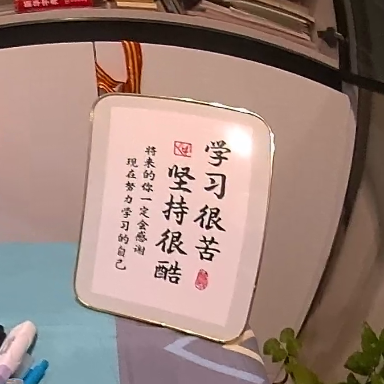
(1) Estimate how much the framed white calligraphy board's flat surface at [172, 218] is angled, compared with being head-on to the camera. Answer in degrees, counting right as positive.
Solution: -4
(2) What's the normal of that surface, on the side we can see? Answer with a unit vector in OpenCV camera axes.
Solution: x=-0.01, y=-0.13, z=-0.99
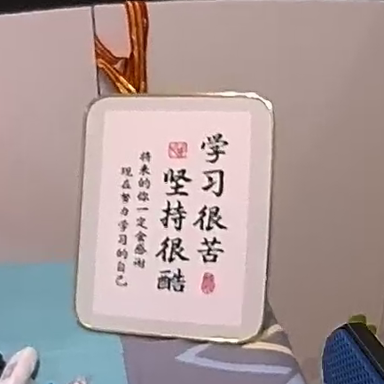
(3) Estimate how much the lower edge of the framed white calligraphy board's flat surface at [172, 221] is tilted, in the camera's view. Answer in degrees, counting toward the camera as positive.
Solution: 1
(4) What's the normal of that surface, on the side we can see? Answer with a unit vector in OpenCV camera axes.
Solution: x=-0.14, y=-0.07, z=-0.99
